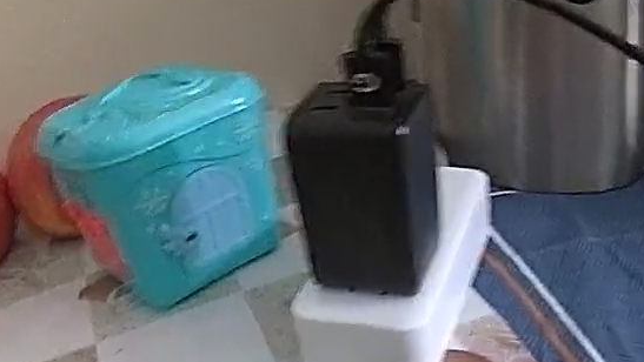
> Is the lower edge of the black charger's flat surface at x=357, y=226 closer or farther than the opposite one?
farther
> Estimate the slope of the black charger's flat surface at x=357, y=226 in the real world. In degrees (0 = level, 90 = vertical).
89 deg
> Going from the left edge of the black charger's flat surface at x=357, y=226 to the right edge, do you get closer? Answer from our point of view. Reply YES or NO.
YES
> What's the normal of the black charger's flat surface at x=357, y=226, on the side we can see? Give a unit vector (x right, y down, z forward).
[-0.28, 0.50, -0.82]
